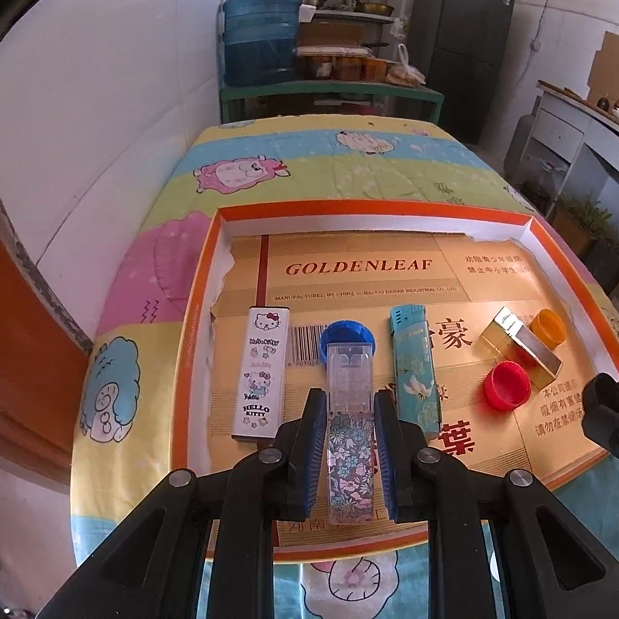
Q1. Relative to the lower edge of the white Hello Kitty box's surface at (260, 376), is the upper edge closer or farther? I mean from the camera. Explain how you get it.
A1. Normal (right, down, forward): x=0.01, y=-0.58, z=-0.81
Result: farther

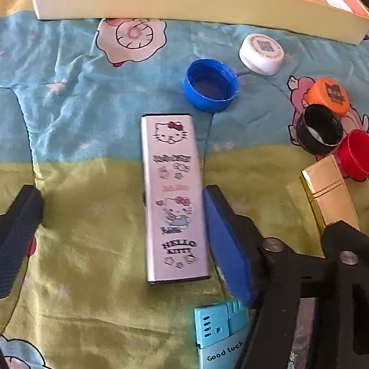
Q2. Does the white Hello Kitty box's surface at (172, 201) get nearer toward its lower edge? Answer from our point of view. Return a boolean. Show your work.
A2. Normal (right, down, forward): x=0.17, y=-0.34, z=-0.92
Result: true

